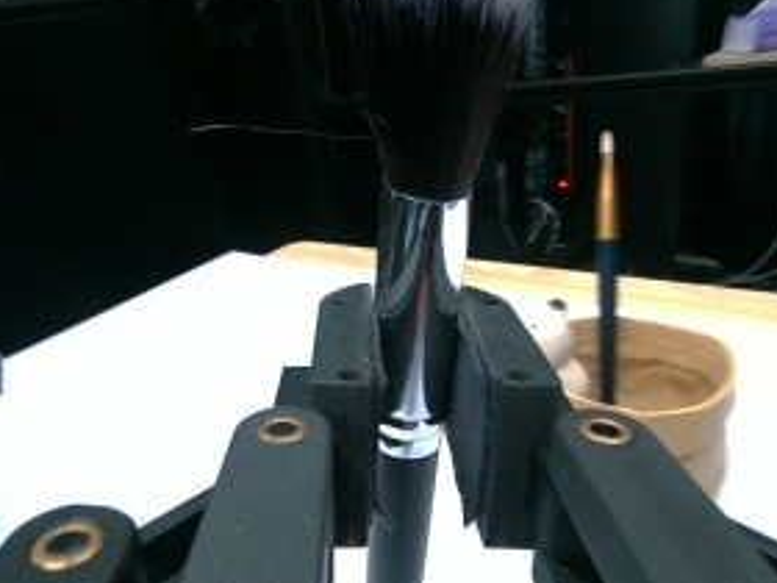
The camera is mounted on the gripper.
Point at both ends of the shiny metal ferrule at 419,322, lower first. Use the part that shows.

409,457 and 429,186

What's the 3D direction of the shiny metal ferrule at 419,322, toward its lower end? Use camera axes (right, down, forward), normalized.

(-0.05, 0.95, 0.32)

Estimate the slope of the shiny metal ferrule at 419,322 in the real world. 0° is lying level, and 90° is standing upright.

77°.

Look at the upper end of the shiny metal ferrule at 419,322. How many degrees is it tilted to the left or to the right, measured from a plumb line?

12° right.

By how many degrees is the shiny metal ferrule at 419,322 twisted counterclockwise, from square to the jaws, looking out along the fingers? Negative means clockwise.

-1

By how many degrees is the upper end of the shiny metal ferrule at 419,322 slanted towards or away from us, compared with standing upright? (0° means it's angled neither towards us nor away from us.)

5° away.

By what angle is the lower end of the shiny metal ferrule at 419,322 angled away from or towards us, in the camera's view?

22° away.

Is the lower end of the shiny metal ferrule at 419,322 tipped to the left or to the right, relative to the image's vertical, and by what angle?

4° left.

